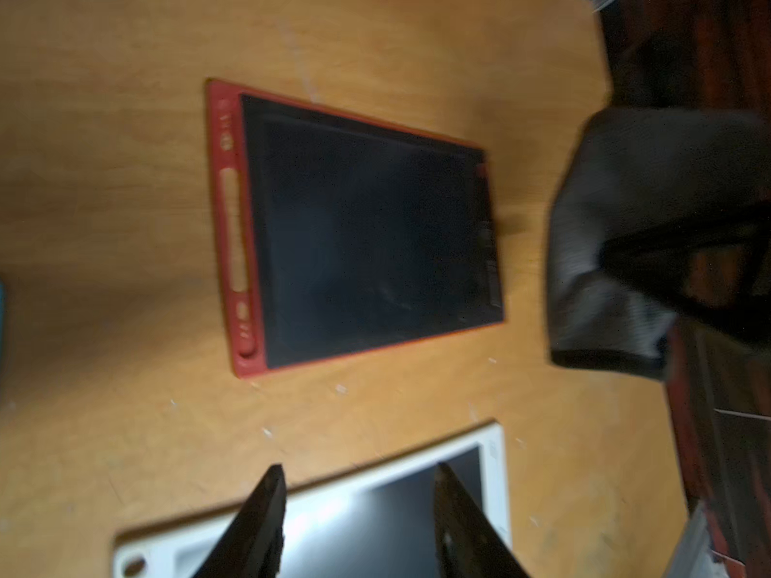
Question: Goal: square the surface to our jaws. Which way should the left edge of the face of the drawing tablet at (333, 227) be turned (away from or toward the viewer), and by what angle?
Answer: Turn it 32 deg away from the viewer

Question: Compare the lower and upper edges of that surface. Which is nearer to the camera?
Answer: The lower edge

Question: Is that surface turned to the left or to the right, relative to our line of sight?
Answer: To the right

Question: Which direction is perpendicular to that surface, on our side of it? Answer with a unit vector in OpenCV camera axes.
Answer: (0.61, -0.11, -0.78)

